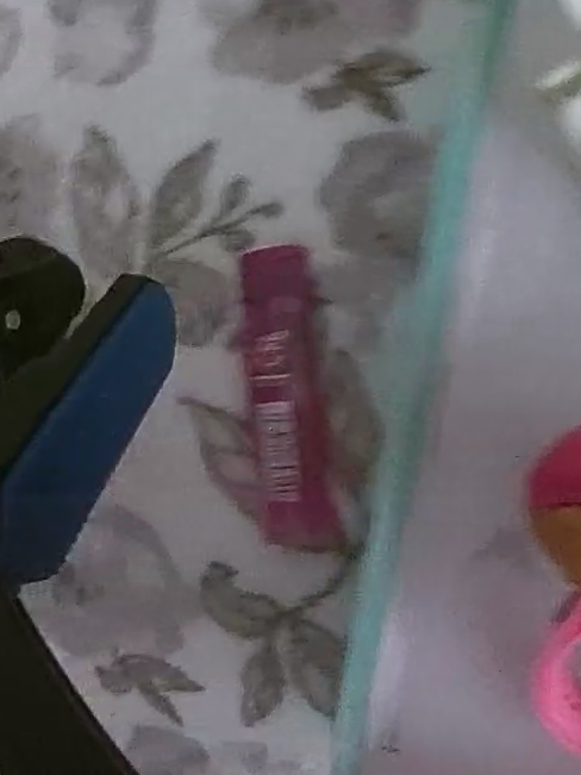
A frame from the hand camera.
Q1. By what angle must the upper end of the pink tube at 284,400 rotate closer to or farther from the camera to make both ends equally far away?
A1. Turn it closer to the camera by 3°

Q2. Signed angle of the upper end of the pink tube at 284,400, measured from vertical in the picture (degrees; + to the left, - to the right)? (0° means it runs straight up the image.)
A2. 6

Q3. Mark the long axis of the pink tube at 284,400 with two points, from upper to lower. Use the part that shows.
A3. 272,245 and 303,553

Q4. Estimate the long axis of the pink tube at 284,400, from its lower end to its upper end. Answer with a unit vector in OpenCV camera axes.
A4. [-0.07, -1.00, 0.07]

